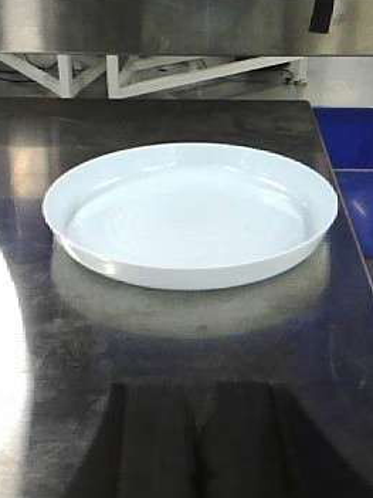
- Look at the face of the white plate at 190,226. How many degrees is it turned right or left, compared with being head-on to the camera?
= Left by 1°
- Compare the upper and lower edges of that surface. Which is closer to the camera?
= Lower
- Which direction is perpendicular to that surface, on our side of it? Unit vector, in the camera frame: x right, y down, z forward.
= (-0.01, -0.85, -0.52)
